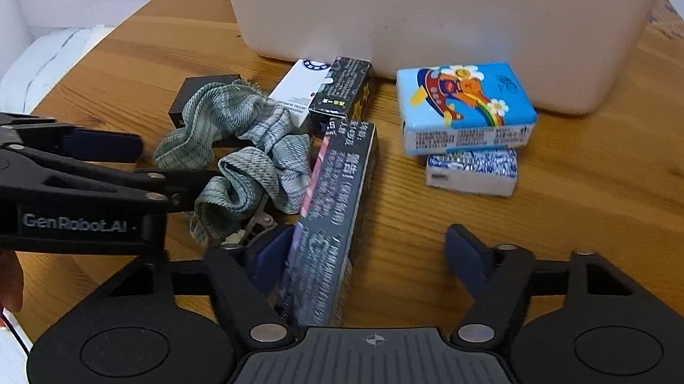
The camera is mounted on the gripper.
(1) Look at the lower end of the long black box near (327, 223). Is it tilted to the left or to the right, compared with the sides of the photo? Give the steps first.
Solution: Ends: lower (302, 327); upper (354, 118)
Result: To the left
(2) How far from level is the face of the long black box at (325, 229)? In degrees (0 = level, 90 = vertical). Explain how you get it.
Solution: Normal (right, down, forward): [-0.02, -0.52, -0.86]
Up: [-0.08, -0.53, -0.84]
Result: 4 deg
